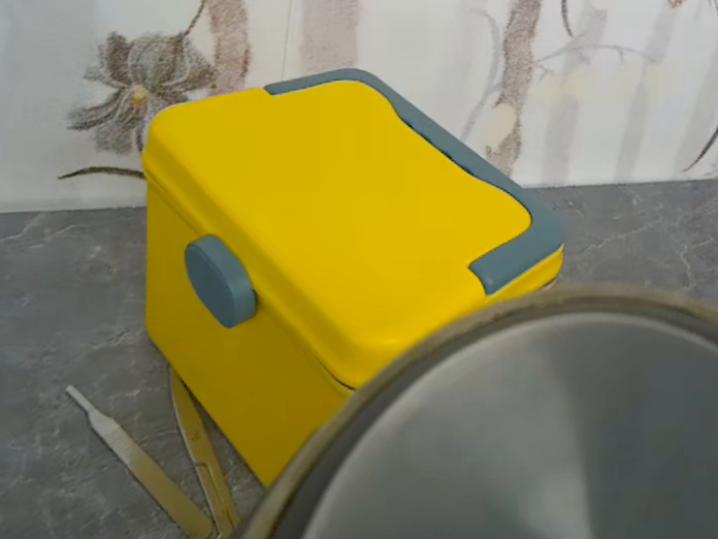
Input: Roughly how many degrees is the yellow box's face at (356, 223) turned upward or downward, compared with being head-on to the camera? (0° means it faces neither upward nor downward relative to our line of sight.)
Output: Upward by 50 degrees.
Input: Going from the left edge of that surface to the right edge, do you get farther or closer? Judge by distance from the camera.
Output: Farther.
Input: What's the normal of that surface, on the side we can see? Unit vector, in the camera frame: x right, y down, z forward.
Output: (0.11, -0.73, -0.68)
